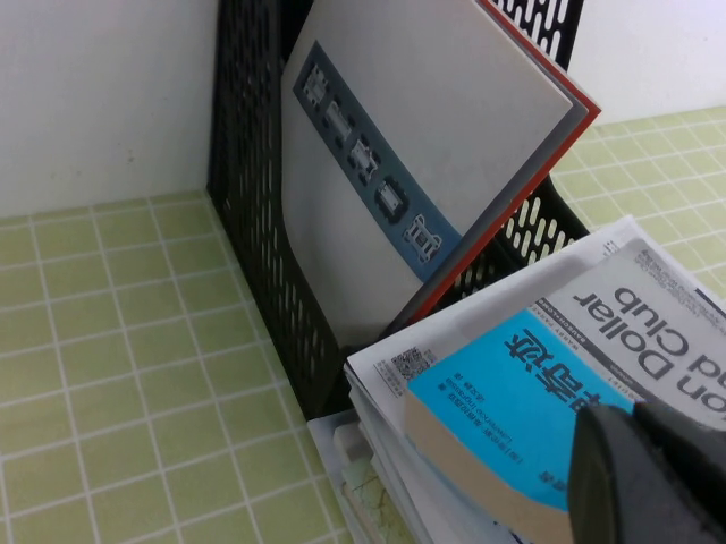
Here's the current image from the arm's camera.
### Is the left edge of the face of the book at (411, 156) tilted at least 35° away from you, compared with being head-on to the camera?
Yes

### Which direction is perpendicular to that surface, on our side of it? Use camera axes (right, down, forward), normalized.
x=-0.75, y=0.08, z=-0.66

